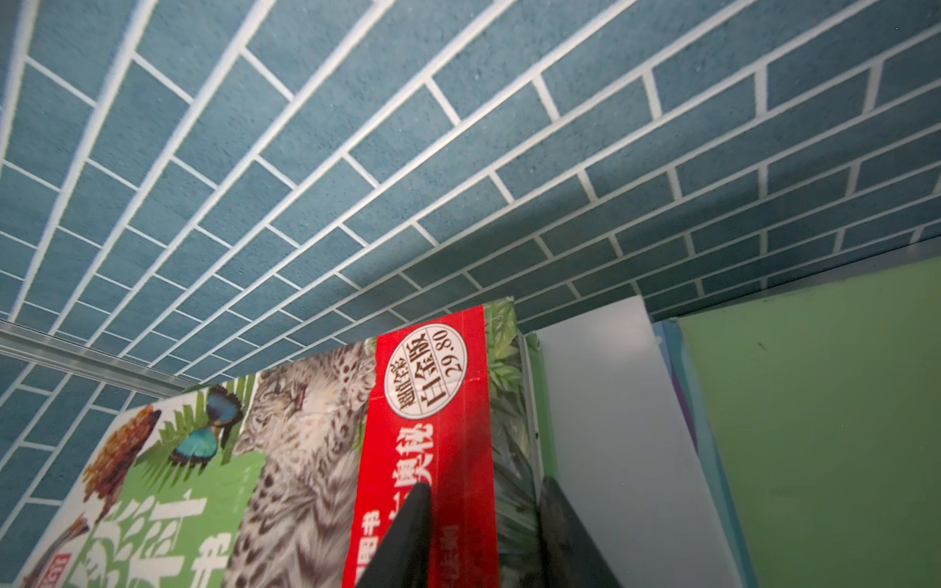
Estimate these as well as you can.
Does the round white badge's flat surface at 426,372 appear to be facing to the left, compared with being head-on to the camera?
Yes
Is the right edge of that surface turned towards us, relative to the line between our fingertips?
Yes
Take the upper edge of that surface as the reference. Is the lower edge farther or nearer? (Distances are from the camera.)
Nearer
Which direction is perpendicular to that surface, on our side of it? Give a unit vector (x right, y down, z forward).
x=-0.45, y=-0.58, z=-0.68
